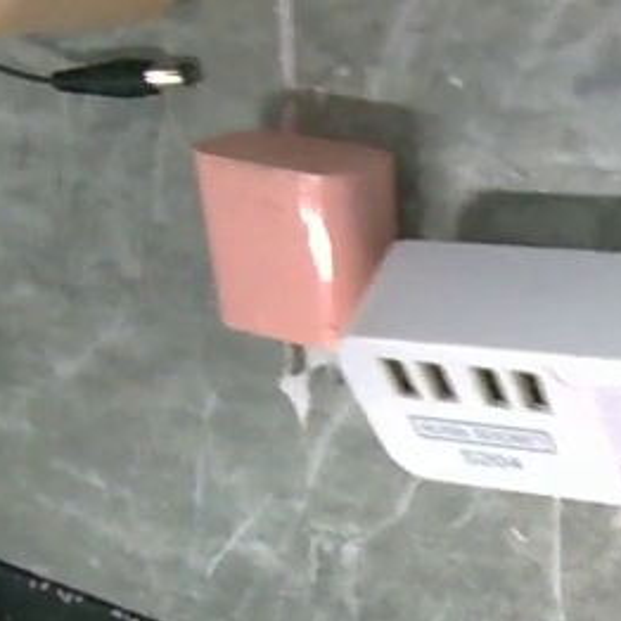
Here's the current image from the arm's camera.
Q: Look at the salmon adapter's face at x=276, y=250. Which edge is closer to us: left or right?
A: right
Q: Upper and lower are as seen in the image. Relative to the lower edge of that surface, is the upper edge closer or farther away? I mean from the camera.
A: closer
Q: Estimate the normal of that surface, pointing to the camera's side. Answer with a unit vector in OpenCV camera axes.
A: x=-0.58, y=0.34, z=-0.74
